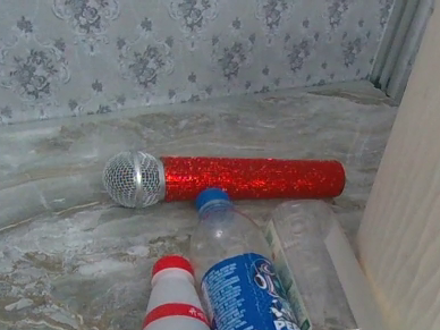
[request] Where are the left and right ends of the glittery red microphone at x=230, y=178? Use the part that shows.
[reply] x=103, y=178 and x=345, y=179
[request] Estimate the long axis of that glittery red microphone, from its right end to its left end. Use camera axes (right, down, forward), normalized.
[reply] x=-0.96, y=0.01, z=-0.29
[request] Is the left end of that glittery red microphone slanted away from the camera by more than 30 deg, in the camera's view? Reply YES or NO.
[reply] NO
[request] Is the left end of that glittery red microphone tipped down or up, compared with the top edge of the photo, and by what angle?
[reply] 0 deg.
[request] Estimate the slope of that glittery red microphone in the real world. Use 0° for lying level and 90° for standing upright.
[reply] 3 deg.
